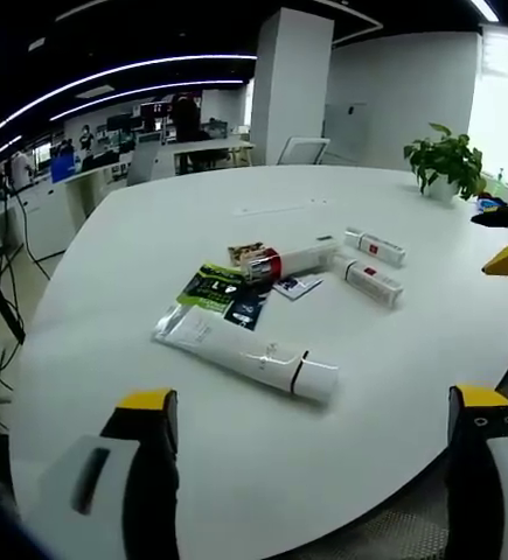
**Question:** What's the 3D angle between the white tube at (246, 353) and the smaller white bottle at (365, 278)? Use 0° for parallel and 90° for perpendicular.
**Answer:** 20°

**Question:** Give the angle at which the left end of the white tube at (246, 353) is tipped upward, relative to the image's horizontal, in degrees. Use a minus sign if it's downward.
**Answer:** 24

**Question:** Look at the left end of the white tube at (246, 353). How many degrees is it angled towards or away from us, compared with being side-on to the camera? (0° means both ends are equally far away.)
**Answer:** 34° away from us

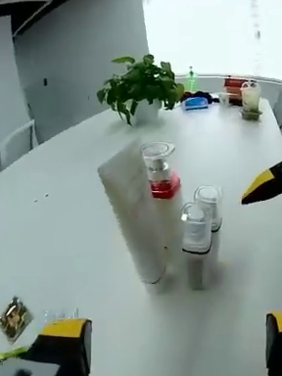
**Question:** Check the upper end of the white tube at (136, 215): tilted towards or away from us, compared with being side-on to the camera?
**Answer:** Towards us

